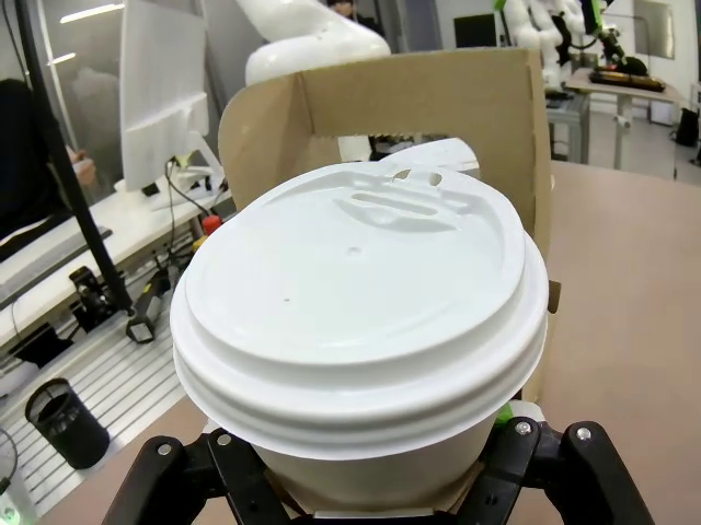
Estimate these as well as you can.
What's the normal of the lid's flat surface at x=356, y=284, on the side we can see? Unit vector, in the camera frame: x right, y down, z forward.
x=-0.12, y=-0.80, z=-0.59
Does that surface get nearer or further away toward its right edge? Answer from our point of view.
Nearer.
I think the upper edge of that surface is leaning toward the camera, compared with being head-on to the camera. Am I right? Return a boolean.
False
